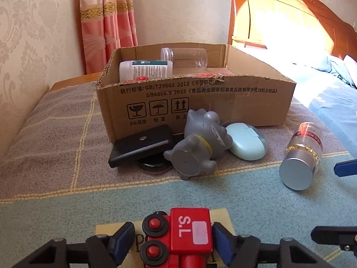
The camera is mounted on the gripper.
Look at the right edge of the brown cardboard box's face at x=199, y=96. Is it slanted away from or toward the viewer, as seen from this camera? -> Away.
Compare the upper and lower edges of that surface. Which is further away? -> Lower.
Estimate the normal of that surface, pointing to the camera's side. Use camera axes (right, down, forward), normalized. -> (0.21, 0.59, -0.78)
